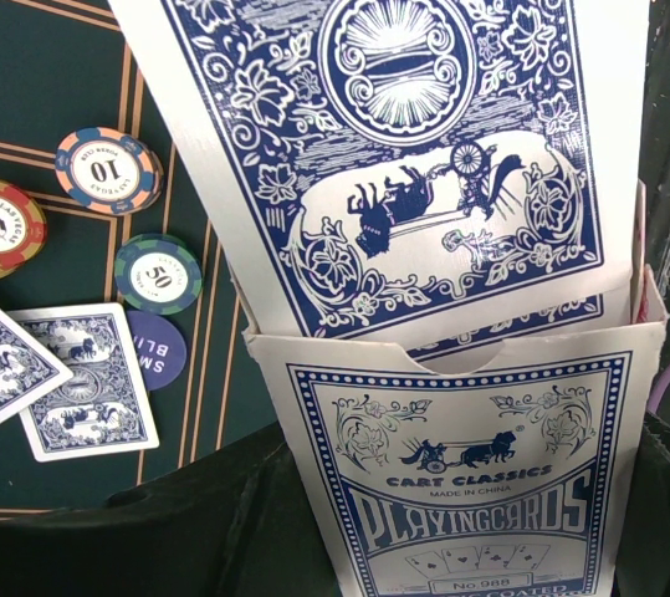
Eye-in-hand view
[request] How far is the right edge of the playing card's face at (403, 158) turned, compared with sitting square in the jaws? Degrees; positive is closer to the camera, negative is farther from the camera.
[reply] -11
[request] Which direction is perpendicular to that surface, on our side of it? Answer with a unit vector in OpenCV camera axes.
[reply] [-0.08, 0.37, -0.93]
